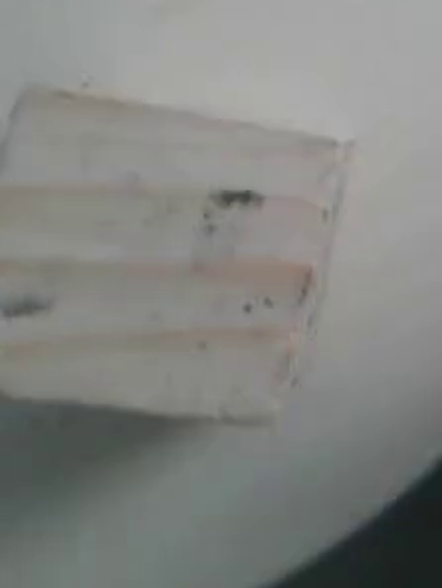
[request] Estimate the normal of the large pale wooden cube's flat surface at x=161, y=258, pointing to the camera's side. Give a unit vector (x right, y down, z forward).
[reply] [-0.16, 0.15, -0.98]
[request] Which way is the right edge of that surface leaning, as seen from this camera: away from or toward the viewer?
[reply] toward
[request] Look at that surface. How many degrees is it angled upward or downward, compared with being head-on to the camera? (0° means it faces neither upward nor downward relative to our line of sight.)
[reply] down by 7°
